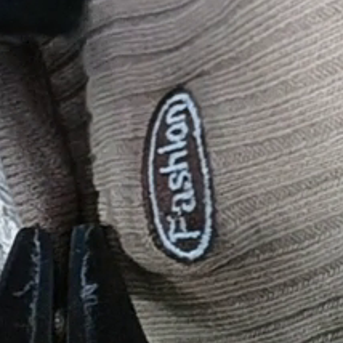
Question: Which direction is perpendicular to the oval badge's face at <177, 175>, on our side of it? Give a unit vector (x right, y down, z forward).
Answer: x=-0.60, y=0.00, z=-0.80

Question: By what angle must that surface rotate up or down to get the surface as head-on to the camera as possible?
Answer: 0 degrees

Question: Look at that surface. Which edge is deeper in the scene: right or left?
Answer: left

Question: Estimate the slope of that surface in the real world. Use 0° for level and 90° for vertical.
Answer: 9 degrees

